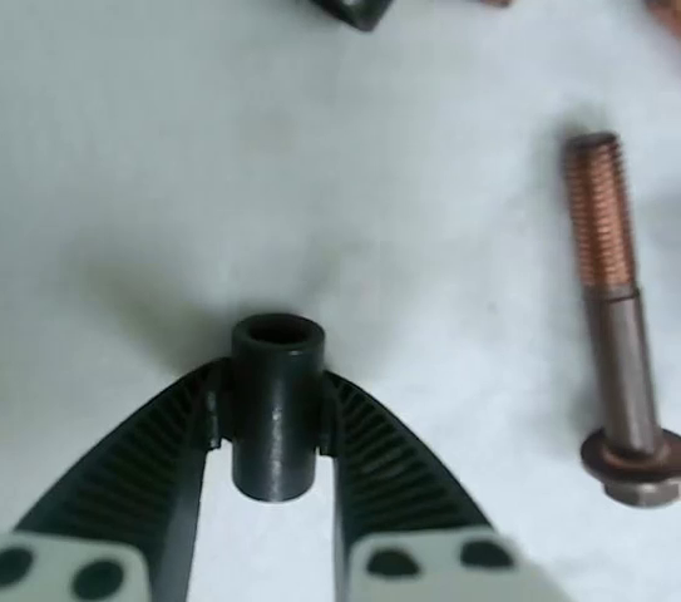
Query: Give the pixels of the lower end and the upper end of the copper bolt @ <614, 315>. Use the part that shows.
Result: <640, 507> and <588, 132>
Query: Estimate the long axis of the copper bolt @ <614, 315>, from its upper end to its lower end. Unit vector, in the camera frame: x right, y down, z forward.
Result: [0.28, 0.90, 0.34]
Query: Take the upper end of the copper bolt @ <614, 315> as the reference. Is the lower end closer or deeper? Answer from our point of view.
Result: deeper
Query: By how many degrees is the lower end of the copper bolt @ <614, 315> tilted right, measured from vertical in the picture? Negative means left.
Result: 8
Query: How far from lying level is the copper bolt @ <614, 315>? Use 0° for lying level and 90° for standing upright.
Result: 3°
